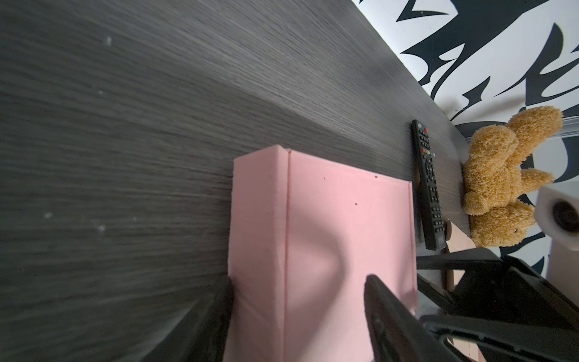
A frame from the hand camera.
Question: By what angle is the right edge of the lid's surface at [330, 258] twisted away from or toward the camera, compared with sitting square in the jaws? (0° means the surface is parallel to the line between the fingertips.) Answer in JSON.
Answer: {"direction": "away", "degrees": 40}

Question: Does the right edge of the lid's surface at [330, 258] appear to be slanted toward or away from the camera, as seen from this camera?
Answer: away

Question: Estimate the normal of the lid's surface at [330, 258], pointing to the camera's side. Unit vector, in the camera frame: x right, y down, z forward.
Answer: (0.63, -0.06, -0.77)

